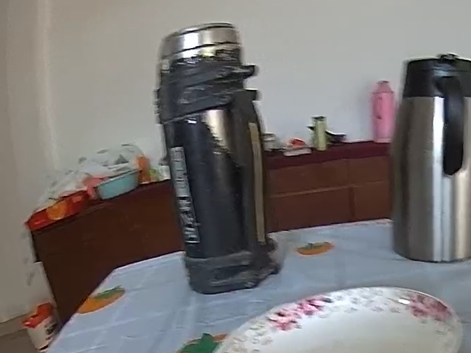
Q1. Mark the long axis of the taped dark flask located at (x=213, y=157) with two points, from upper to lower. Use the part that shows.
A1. (x=205, y=23) and (x=236, y=292)

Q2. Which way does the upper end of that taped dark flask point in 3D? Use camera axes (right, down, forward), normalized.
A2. (-0.17, -0.98, -0.11)

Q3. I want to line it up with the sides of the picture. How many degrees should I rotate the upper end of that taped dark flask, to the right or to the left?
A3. turn it right by 7 deg

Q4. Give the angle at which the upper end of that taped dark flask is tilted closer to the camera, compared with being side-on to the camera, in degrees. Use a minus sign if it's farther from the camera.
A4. 3

